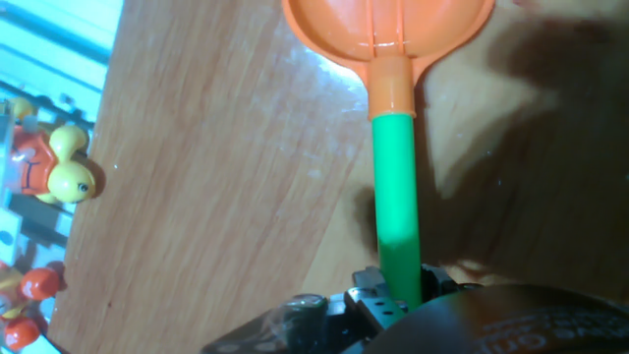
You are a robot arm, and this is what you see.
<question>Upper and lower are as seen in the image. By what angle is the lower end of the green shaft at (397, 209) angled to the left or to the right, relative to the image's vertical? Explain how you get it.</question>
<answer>Ends: lower (404, 309); upper (391, 113)
Result: 4 degrees right.</answer>
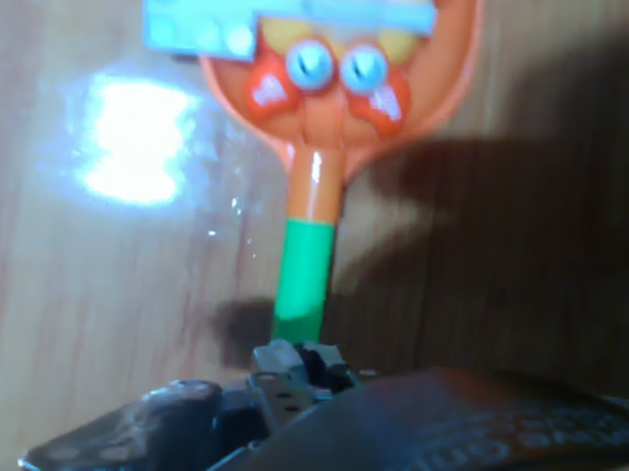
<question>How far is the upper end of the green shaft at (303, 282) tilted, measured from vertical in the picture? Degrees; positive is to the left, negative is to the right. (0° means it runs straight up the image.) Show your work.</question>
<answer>Ends: upper (310, 221); lower (295, 344)
Result: -7</answer>
